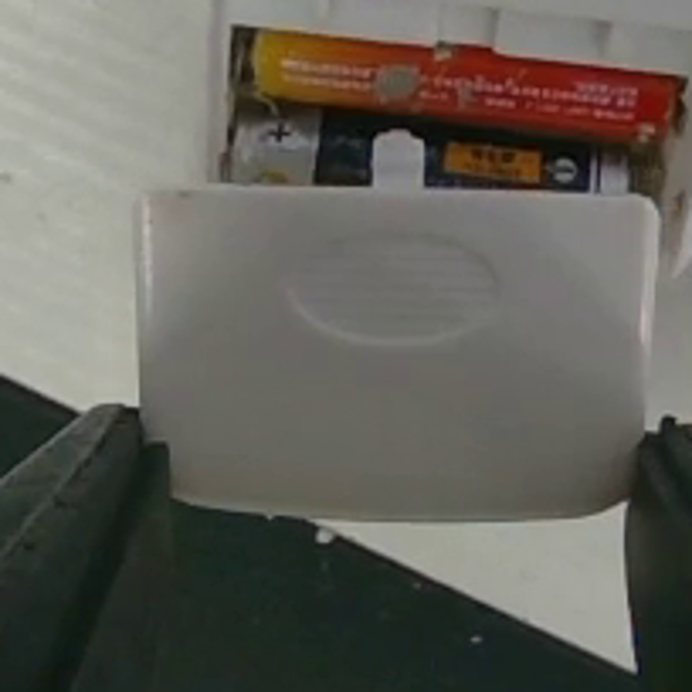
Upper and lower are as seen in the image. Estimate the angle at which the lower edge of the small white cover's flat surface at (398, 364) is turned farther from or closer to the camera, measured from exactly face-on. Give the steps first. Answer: Normal (right, down, forward): (-0.05, 0.35, -0.94)
Result: 21 degrees farther.
